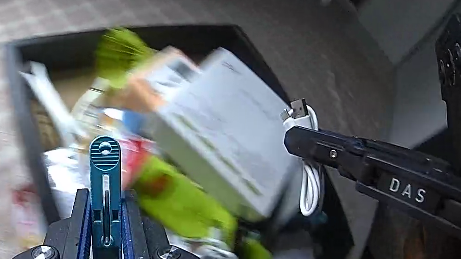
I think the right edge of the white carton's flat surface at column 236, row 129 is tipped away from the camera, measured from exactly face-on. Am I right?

yep

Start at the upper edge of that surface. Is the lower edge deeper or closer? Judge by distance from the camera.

closer

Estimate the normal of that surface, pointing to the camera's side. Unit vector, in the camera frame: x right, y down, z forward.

[0.51, -0.46, -0.72]

